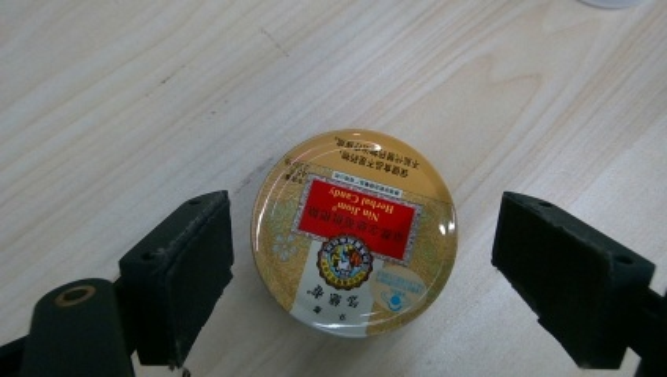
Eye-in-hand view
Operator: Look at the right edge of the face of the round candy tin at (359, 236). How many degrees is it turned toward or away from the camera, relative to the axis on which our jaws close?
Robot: Away by 1°
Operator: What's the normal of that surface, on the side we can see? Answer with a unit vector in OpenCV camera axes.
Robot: (0.02, -0.18, -0.98)
